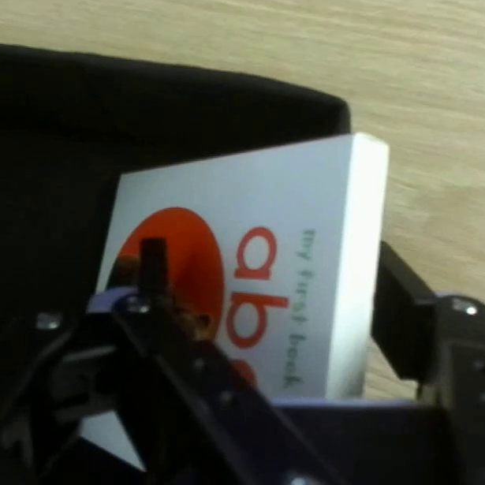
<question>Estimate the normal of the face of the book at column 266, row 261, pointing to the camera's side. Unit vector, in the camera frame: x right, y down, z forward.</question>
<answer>x=-0.69, y=-0.24, z=-0.68</answer>
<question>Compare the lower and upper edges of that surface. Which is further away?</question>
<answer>upper</answer>
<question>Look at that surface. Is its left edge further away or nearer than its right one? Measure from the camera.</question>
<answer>further away</answer>
